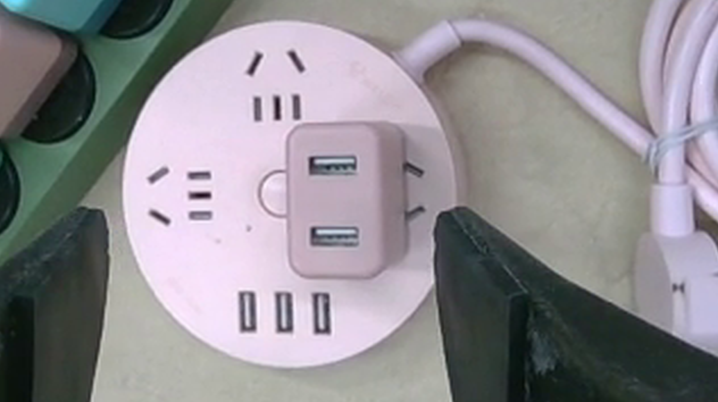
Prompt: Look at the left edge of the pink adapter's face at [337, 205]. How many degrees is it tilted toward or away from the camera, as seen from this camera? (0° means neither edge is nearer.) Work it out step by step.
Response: Normal (right, down, forward): [-0.18, 0.05, -0.98]
Result: 12° away.

